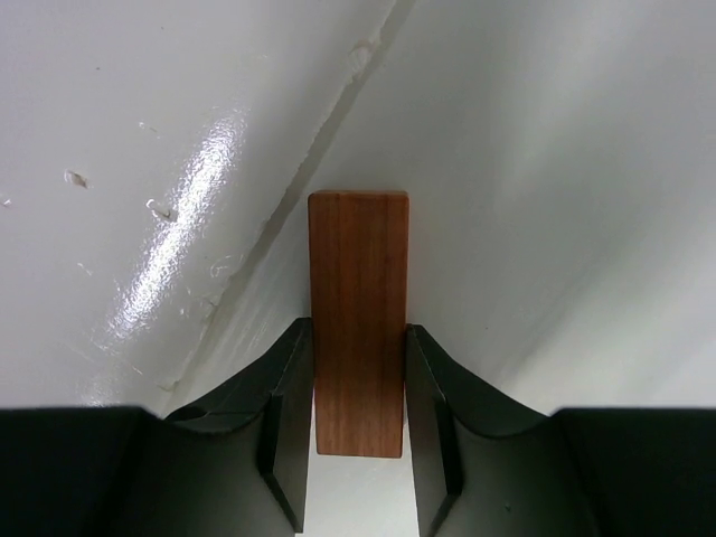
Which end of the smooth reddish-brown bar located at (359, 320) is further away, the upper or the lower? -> lower
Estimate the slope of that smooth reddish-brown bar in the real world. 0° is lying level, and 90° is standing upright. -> 2 deg
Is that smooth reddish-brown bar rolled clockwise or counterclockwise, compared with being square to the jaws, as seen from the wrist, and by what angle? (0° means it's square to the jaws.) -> 0 deg
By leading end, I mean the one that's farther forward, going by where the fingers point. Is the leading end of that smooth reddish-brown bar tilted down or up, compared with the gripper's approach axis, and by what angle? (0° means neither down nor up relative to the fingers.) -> up by 55 deg
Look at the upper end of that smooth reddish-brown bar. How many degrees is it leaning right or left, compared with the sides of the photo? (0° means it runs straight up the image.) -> 0 deg
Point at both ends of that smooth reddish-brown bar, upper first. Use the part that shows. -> (359, 191) and (360, 457)
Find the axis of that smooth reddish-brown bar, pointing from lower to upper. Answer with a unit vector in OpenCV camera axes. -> (0.00, -0.97, -0.24)
